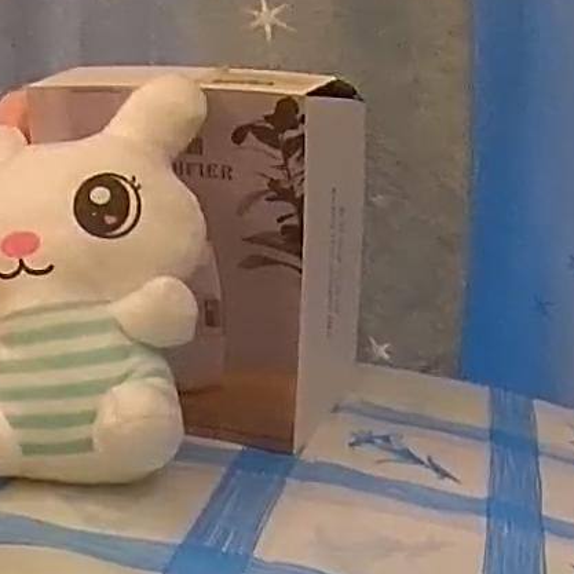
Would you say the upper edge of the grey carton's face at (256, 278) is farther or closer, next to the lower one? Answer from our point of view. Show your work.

Normal (right, down, forward): x=-0.23, y=0.17, z=-0.96
Result: closer

